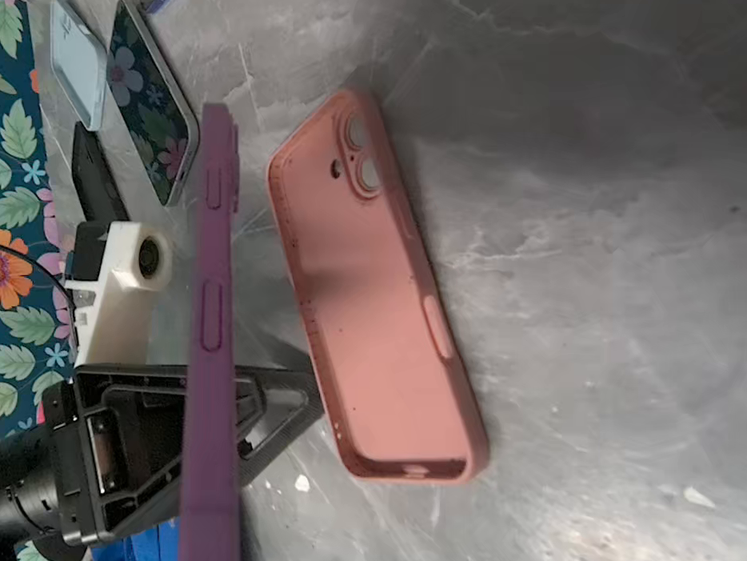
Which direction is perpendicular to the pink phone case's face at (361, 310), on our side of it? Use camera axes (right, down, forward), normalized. x=-0.68, y=0.13, z=-0.72
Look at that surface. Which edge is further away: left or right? Left.
